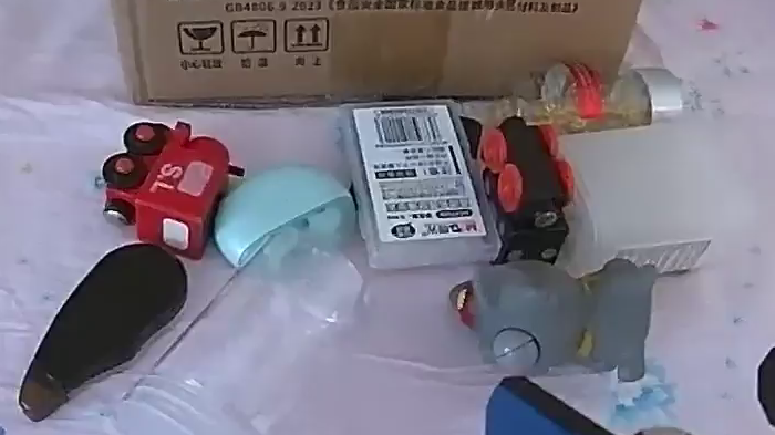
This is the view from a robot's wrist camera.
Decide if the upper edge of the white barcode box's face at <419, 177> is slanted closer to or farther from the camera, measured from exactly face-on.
Farther.

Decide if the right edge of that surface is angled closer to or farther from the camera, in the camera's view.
Farther.

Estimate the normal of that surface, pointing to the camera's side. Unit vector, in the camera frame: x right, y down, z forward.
x=0.11, y=-0.63, z=-0.77

